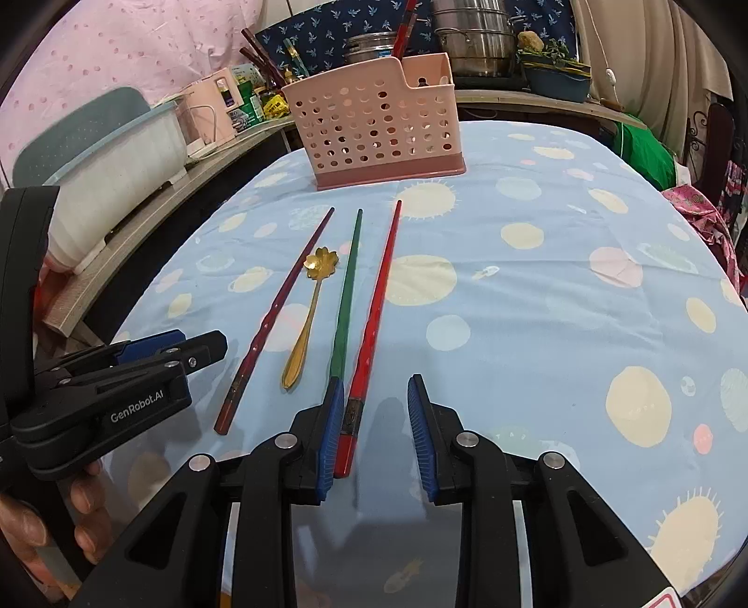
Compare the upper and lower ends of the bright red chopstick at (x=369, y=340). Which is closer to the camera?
Lower.
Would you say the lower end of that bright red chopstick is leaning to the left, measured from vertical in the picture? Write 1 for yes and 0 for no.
1
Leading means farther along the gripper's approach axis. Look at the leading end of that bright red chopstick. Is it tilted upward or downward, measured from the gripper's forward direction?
Up.
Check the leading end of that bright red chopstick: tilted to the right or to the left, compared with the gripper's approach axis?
Right.
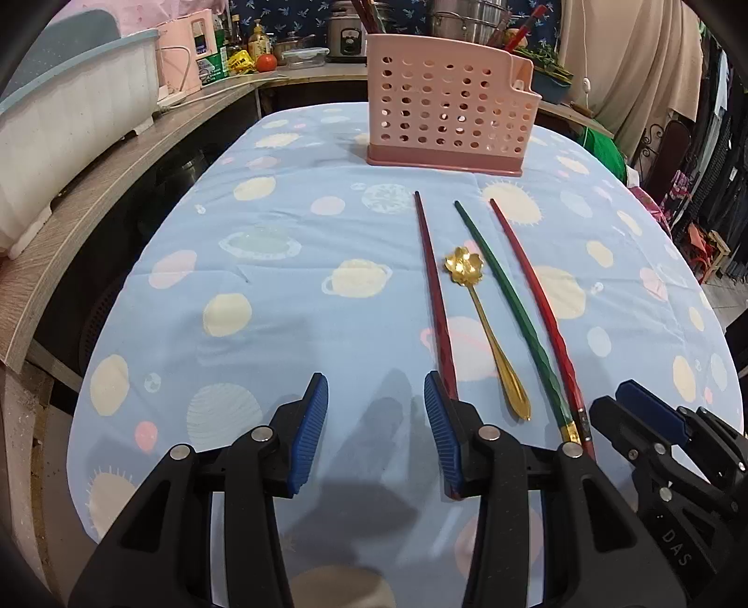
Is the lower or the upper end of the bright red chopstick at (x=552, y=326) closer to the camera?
Lower.
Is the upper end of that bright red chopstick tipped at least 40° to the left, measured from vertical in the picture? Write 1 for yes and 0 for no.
0
